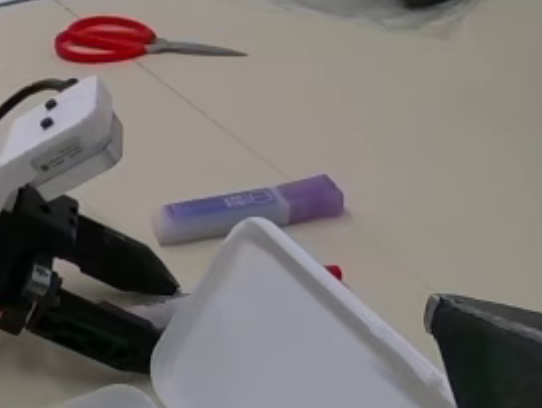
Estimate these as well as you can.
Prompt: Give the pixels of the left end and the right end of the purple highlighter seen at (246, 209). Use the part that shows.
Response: (153, 226) and (342, 191)

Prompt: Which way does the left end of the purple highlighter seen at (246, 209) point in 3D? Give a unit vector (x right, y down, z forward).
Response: (-0.91, 0.17, -0.39)

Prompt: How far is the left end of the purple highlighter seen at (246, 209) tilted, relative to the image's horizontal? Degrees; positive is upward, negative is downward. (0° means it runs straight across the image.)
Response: -10

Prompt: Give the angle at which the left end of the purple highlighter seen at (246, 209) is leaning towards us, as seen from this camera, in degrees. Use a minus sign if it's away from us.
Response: 22

